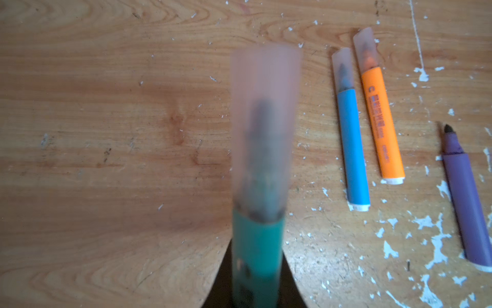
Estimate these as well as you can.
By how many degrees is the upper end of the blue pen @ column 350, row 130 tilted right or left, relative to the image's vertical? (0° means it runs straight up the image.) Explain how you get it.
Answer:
Ends: upper column 339, row 49; lower column 360, row 211
Result: left by 7°
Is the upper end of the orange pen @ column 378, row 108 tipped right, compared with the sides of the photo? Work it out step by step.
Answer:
Ends: upper column 361, row 30; lower column 395, row 184
Result: no
